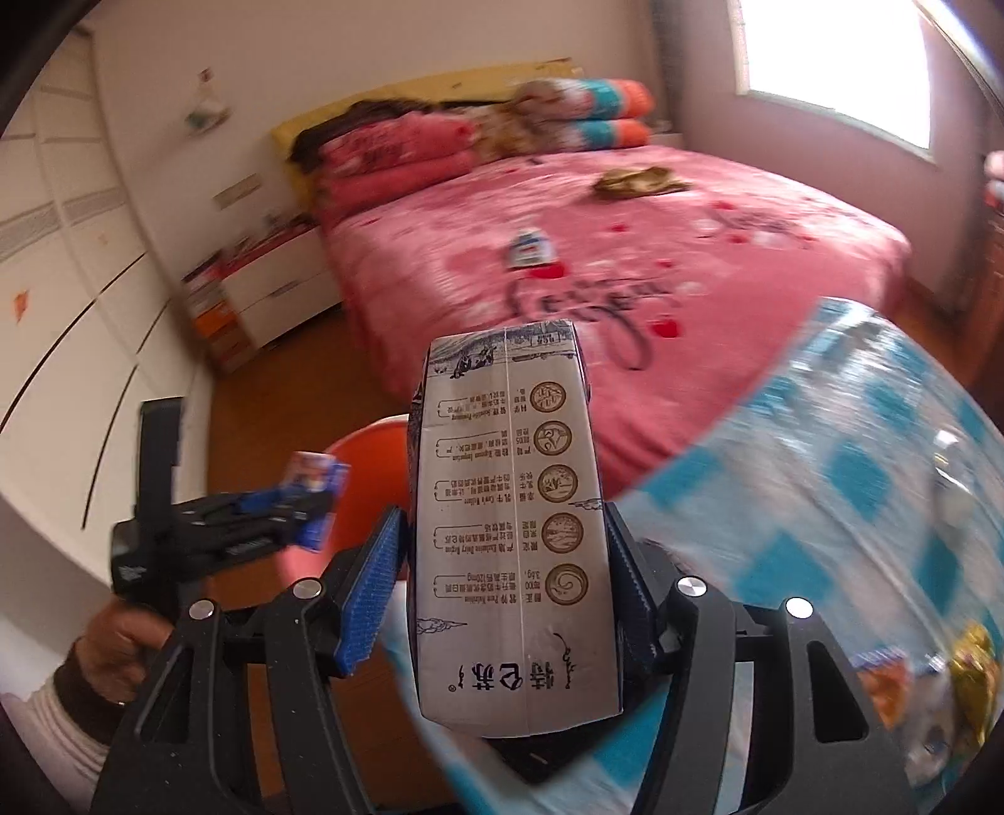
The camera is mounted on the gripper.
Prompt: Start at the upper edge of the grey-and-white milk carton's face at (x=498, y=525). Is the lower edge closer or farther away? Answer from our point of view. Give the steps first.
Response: Normal (right, down, forward): [-0.16, -0.53, -0.83]
Result: closer

